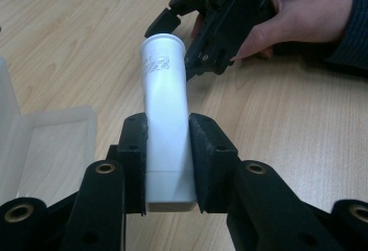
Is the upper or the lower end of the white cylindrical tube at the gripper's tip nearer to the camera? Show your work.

Ends: lower <172, 211>; upper <162, 33>
Axis, upper to lower (right, down, forward): (0.08, 0.90, -0.42)
Result: Lower

